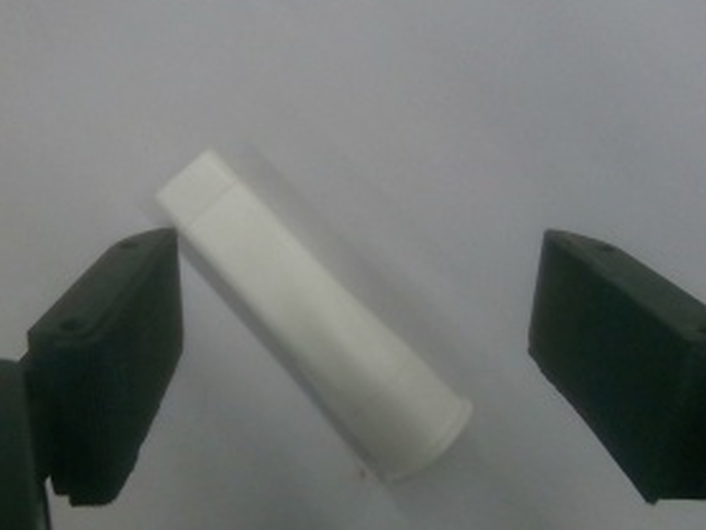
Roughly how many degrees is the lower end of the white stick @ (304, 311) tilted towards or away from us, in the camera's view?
2° towards.

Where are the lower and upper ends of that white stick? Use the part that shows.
(436, 459) and (181, 172)

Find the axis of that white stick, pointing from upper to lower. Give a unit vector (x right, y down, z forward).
(0.67, 0.74, -0.03)

